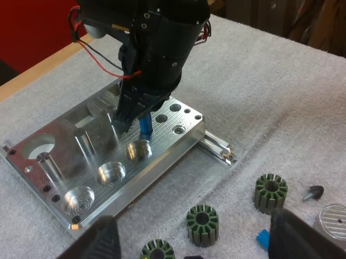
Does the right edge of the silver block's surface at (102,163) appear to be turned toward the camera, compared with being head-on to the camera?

yes

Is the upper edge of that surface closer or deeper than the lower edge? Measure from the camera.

deeper

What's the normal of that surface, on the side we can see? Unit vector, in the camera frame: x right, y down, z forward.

[-0.10, -0.65, -0.75]

